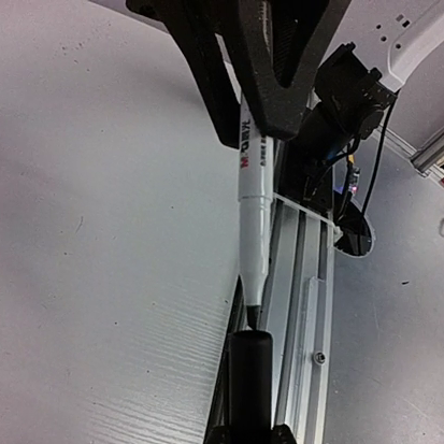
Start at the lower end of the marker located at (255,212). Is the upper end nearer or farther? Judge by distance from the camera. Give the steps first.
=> Ends: upper (256,97); lower (253,328)
Axis, lower to upper (right, down, forward): x=0.03, y=-0.98, z=0.21
Result: Farther
